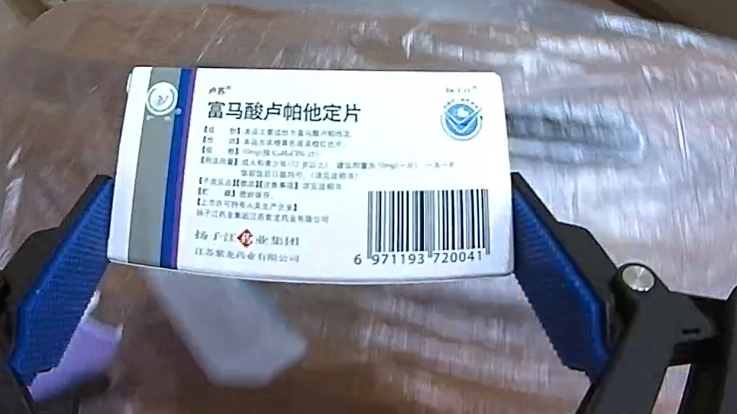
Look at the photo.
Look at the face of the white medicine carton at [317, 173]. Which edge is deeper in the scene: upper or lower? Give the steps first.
Normal (right, down, forward): (0.05, -0.15, -0.99)
Result: The upper edge.
